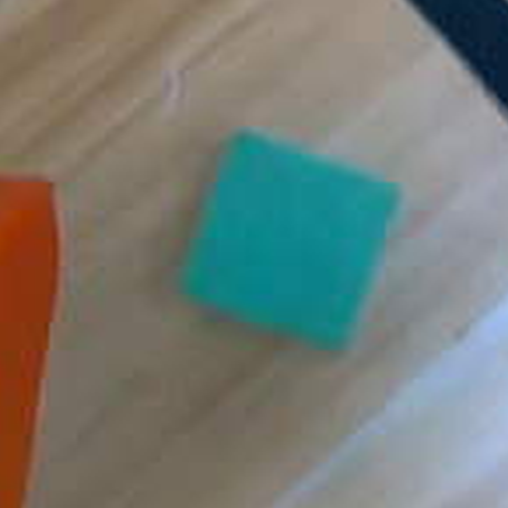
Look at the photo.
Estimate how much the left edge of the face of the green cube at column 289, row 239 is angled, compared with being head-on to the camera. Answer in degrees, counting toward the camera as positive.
-4
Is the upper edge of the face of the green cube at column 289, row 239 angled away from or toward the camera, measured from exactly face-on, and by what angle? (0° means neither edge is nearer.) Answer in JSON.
{"direction": "away", "degrees": 1}
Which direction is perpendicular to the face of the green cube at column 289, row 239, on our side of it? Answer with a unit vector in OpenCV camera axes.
[-0.10, -0.01, -0.99]
